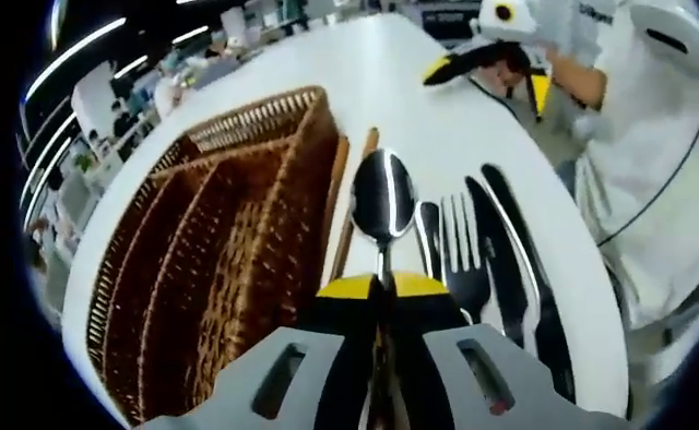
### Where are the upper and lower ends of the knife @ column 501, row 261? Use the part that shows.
column 471, row 175 and column 519, row 349

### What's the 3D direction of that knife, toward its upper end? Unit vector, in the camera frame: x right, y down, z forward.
[0.06, -0.82, 0.57]

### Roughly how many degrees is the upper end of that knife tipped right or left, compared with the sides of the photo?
Left by 15 degrees

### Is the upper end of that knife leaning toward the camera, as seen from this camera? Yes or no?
No

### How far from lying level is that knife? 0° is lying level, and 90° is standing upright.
1 degree

